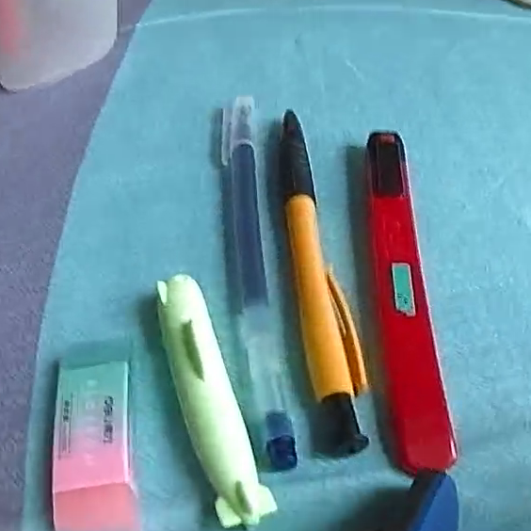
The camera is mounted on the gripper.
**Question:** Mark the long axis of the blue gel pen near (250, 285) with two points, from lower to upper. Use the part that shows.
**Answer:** (286, 470) and (238, 97)

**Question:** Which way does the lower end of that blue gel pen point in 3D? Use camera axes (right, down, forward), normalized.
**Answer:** x=0.12, y=0.73, z=-0.67

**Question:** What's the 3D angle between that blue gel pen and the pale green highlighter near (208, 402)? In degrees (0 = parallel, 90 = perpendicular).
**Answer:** 10 degrees

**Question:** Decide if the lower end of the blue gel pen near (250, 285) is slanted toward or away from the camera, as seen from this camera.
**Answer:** toward the camera

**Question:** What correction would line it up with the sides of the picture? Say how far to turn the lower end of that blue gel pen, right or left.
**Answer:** turn it 7 degrees left

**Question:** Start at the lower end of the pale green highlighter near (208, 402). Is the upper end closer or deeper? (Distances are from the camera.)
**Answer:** deeper

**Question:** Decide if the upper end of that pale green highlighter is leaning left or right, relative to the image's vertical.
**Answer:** left

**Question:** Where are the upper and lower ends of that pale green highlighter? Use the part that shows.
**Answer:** (175, 275) and (255, 525)

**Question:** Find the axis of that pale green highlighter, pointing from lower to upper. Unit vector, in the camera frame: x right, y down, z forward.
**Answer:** x=-0.28, y=-0.75, z=0.59

